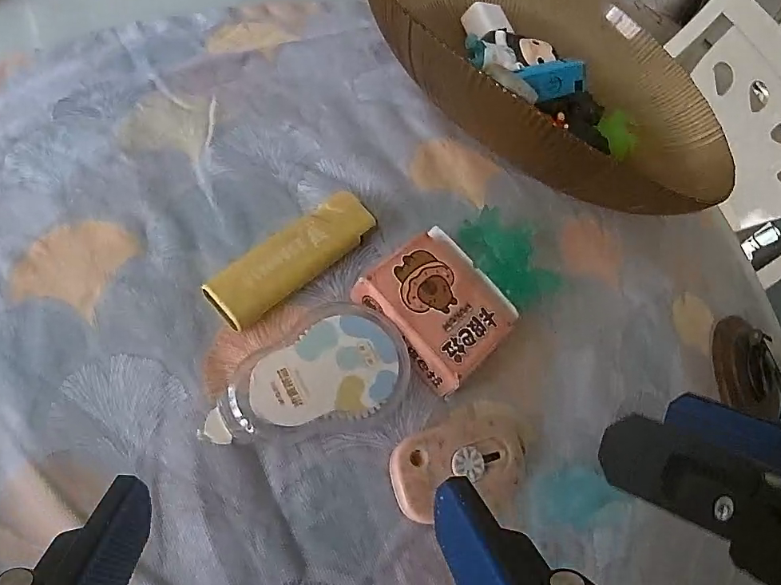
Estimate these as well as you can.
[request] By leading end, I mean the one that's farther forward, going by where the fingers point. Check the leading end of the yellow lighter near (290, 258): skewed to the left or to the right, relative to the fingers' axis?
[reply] Right.
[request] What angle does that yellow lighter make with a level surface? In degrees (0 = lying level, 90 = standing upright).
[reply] 1°.
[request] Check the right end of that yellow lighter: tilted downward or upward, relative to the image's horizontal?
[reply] Up.
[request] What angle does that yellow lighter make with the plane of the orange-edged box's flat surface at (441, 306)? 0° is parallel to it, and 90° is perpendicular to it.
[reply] 1°.
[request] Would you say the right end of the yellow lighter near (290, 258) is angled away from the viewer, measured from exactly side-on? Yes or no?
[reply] Yes.
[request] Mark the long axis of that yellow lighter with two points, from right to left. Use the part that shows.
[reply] (364, 205) and (218, 313)
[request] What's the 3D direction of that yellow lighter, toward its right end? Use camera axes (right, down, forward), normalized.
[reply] x=0.63, y=-0.56, z=0.54
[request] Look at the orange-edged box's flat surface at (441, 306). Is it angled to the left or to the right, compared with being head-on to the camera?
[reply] Right.
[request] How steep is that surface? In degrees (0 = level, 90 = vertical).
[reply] 0°.
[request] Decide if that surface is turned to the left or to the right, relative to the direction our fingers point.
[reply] Right.
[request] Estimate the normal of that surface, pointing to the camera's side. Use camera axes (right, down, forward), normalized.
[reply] x=0.32, y=-0.46, z=-0.83
